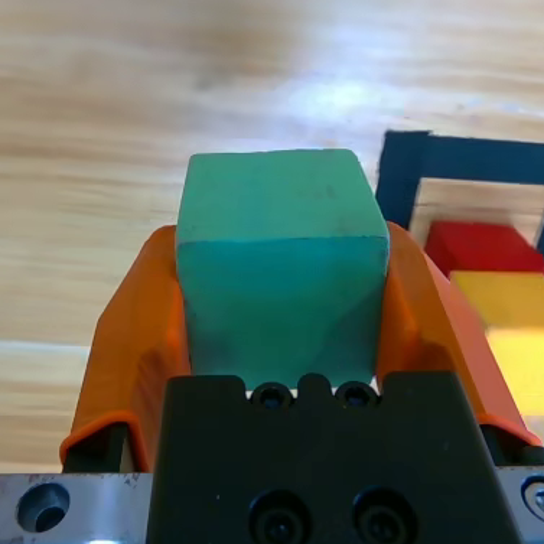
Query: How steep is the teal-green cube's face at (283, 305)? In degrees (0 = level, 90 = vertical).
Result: 4°.
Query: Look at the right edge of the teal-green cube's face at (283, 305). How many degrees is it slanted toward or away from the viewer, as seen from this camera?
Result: 4° away.
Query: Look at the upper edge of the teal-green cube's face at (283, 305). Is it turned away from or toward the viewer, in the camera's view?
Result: Toward.
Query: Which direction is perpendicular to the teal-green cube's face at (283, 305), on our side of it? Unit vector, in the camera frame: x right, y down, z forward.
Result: (0.04, 0.58, -0.81)
